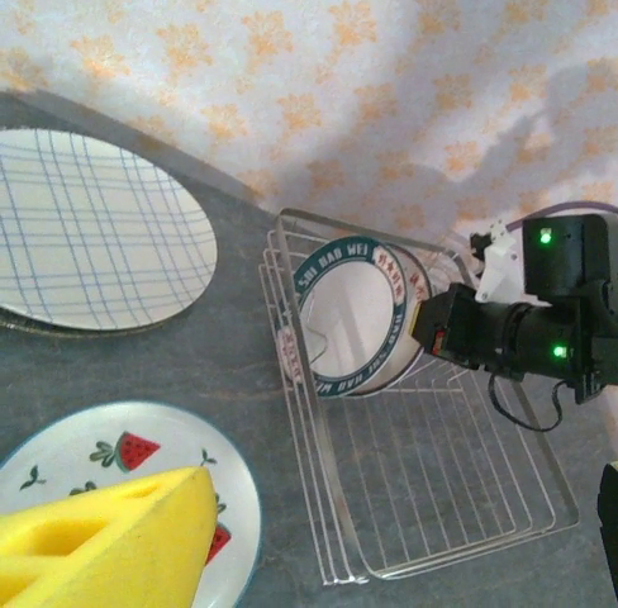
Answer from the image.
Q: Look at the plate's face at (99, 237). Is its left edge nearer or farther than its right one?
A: Nearer
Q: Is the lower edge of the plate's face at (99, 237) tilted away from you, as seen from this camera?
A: No
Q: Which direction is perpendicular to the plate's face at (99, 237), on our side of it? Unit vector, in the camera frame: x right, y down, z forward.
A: x=0.46, y=-0.56, z=-0.69
